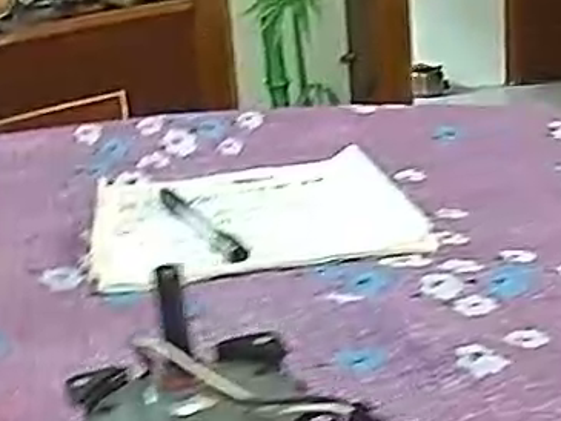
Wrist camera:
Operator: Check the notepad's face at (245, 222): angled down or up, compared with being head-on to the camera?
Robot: Up
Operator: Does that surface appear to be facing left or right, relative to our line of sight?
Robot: Left
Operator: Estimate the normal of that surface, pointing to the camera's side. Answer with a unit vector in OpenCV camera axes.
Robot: (-0.08, -0.95, -0.30)
